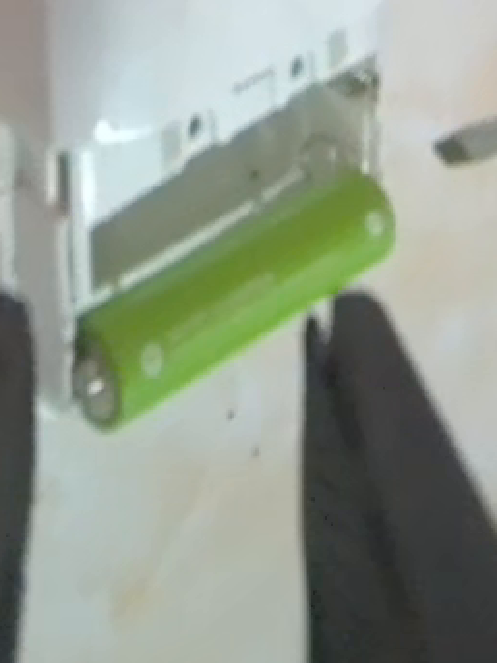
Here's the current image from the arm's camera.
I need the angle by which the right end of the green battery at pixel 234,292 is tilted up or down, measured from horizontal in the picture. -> up by 32°
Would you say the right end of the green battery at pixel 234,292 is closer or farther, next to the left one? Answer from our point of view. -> farther
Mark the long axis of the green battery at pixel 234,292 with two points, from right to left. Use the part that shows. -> 386,198 and 76,390
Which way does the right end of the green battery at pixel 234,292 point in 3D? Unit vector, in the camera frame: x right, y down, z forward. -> [0.76, -0.42, 0.49]
